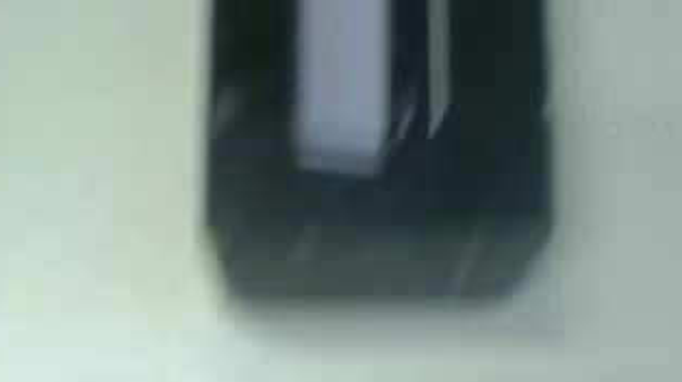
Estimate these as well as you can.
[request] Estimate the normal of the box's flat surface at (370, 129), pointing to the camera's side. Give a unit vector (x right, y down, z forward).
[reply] [0.05, -0.53, -0.85]
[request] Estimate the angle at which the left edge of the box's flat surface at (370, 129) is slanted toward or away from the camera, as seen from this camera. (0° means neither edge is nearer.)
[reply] Toward by 6 deg.
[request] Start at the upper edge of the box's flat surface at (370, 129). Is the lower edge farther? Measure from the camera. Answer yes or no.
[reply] No.
